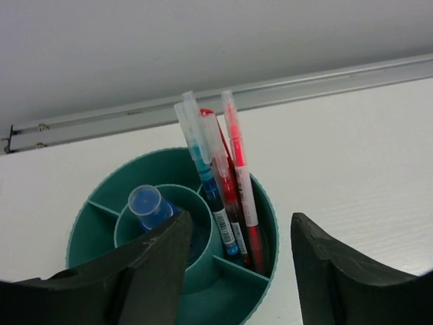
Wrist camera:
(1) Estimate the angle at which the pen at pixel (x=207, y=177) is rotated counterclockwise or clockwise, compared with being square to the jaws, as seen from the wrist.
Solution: Counterclockwise by 15 degrees
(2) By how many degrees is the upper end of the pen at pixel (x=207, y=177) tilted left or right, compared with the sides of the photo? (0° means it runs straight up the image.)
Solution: Left by 18 degrees
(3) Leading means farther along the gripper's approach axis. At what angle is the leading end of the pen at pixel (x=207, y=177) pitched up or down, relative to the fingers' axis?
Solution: Up by 62 degrees
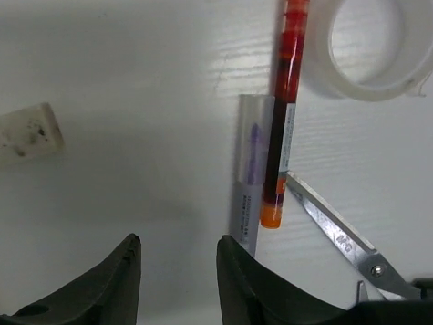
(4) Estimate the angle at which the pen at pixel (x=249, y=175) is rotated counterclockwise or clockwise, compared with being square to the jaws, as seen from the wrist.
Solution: Clockwise by 3 degrees
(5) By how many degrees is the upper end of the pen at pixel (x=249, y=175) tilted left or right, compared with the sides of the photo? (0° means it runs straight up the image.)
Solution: Right by 6 degrees
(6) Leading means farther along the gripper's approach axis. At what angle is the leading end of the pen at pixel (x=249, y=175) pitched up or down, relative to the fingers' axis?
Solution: Up by 60 degrees
